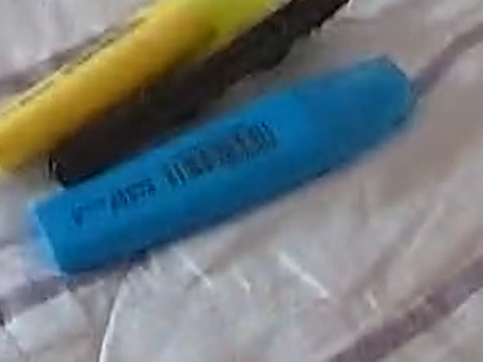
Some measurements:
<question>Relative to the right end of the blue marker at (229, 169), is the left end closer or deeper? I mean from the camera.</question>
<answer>closer</answer>
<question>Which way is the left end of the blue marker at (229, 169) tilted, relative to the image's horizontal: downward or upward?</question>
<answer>downward</answer>
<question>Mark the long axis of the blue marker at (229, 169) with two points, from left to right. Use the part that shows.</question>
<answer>(45, 246) and (409, 81)</answer>
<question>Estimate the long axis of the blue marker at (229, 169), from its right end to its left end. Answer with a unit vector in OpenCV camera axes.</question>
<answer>(-0.89, 0.43, -0.17)</answer>
